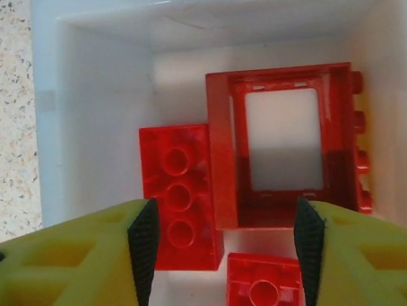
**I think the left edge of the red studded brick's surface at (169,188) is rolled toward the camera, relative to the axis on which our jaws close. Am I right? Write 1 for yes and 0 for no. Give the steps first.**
Normal (right, down, forward): x=-0.27, y=0.13, z=-0.95
Line between the fingertips: x=1.00, y=0.01, z=-0.07
Result: 0

